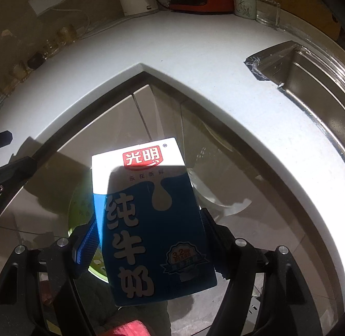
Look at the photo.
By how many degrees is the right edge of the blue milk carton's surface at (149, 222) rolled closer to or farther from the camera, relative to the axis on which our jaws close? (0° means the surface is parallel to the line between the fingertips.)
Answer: Closer to the camera by 4°
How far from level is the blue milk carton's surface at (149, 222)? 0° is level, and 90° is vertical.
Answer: 9°
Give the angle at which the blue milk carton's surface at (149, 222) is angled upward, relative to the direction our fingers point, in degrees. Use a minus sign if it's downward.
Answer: 41
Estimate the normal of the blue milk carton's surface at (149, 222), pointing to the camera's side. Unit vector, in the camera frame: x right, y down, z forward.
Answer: (0.06, -0.44, -0.89)
